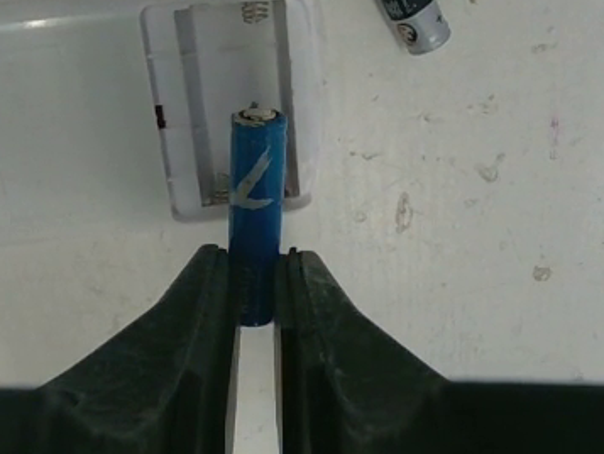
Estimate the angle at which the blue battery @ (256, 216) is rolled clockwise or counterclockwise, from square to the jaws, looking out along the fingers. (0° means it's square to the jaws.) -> clockwise by 4 deg
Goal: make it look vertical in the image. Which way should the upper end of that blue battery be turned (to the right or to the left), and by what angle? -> turn it to the left by 3 deg
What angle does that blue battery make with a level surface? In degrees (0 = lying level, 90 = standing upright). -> 11 deg
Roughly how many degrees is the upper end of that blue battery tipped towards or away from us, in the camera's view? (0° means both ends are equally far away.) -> towards us by 21 deg
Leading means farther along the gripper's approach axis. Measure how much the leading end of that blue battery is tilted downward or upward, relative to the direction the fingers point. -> upward by 57 deg
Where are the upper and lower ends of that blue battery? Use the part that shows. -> (262, 107) and (250, 326)
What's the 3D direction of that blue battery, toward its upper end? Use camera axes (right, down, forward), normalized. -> [0.07, -0.93, -0.36]
